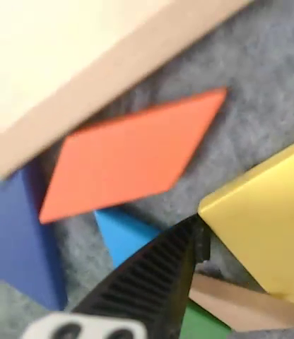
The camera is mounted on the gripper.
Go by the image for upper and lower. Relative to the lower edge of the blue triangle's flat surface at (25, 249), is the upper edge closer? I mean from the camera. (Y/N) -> Y
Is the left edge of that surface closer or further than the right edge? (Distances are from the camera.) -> further
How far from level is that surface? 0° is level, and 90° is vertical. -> 2 degrees
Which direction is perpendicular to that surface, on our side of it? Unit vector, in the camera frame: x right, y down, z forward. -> [-0.23, 0.47, -0.85]
